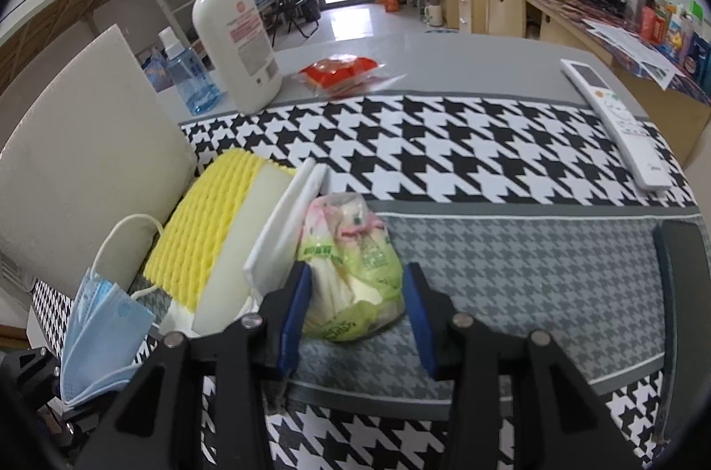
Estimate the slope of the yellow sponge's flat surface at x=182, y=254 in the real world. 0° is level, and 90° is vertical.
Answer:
4 degrees
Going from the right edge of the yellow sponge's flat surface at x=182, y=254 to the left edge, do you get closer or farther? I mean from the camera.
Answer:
farther
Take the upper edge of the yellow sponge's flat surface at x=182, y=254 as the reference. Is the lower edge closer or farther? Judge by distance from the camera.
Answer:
closer
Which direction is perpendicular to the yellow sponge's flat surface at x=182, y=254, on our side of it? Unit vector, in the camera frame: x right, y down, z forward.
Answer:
x=-0.19, y=-0.40, z=-0.90
